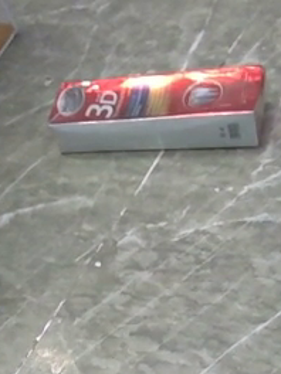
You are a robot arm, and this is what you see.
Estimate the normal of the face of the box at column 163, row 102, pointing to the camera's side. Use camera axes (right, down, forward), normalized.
(-0.28, -0.62, -0.73)
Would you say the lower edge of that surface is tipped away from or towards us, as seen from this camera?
Towards.
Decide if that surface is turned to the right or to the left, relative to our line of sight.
Left.
